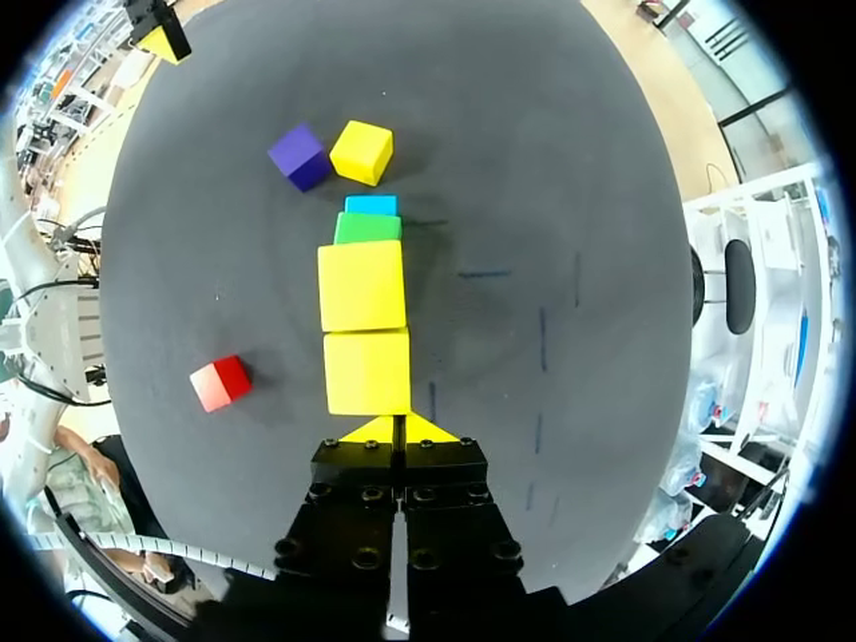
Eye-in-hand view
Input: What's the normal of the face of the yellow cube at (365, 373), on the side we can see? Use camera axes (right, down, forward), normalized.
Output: [0.09, 0.06, -0.99]
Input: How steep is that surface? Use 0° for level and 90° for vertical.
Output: 1°.
